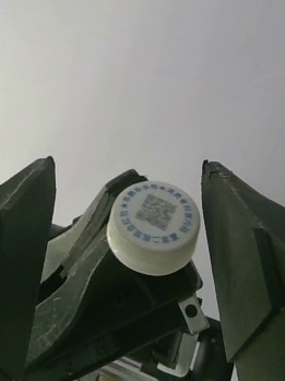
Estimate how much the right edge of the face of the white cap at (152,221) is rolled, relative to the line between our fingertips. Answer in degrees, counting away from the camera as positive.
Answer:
5
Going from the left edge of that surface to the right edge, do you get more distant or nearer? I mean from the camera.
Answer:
More distant
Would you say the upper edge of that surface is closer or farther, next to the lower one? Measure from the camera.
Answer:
Farther
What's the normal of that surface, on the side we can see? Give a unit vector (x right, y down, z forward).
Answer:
[0.11, -0.63, -0.77]
